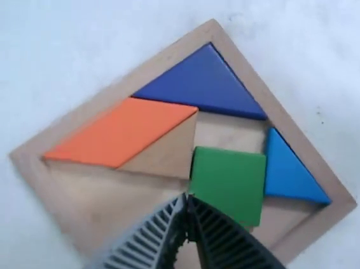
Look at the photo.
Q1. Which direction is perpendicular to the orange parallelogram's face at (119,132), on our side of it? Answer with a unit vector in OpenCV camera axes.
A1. [-0.02, -0.16, -0.99]

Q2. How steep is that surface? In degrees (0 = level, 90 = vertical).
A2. 1°.

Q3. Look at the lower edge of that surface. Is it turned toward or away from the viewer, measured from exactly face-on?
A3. Toward.

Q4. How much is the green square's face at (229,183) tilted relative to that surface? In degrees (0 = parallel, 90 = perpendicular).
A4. 2°.

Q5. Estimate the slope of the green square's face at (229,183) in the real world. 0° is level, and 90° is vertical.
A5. 2°.

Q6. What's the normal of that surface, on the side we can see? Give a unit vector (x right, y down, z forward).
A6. [0.00, -0.13, -0.99]

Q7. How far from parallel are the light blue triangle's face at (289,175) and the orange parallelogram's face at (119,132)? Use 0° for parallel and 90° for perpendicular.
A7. 3°.

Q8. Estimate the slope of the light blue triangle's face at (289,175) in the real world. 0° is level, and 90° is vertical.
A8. 2°.

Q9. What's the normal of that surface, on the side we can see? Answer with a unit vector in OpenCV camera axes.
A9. [0.04, -0.16, -0.99]

